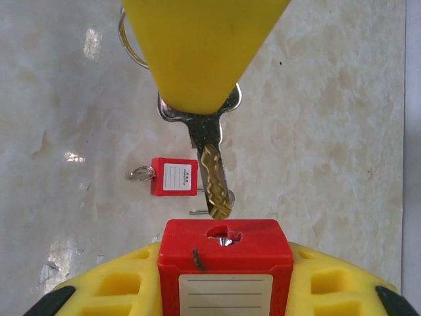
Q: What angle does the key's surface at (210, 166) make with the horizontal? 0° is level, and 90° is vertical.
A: 29 deg
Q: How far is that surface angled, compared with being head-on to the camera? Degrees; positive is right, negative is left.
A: 1
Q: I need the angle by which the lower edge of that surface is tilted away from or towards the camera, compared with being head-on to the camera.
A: away from the camera by 8 deg
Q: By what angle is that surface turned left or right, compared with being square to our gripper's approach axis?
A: right by 1 deg
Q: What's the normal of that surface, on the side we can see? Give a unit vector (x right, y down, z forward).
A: (0.02, 0.10, -1.00)
